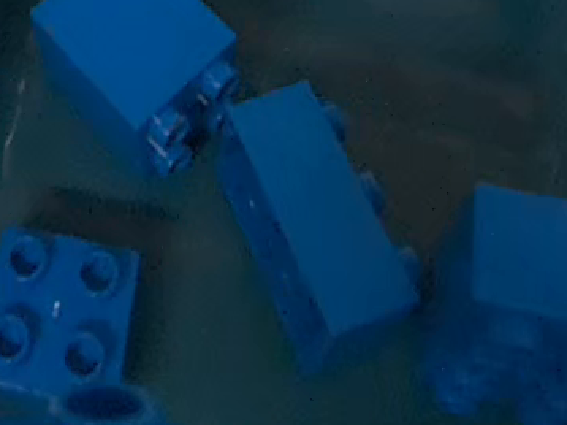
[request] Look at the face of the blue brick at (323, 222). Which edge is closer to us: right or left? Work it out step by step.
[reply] Normal (right, down, forward): [0.13, -0.36, -0.92]
Result: left
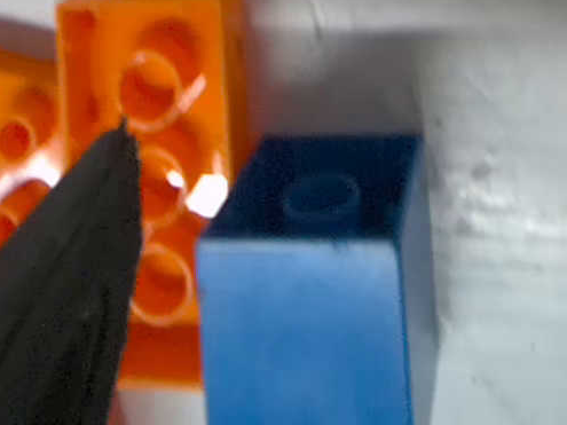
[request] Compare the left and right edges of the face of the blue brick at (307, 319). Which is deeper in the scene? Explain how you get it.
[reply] Normal (right, down, forward): [-0.27, 0.47, -0.84]
Result: left
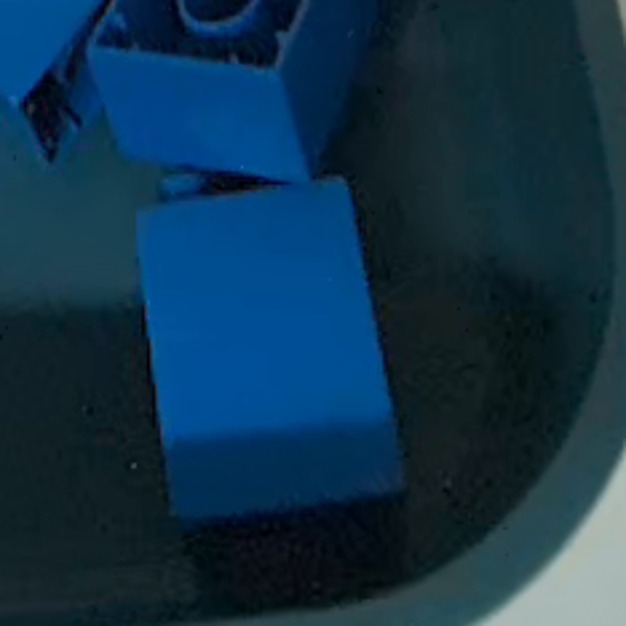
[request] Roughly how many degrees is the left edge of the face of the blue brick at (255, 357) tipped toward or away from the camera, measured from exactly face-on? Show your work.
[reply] Normal (right, down, forward): [-0.05, -0.25, -0.97]
Result: 4 degrees away
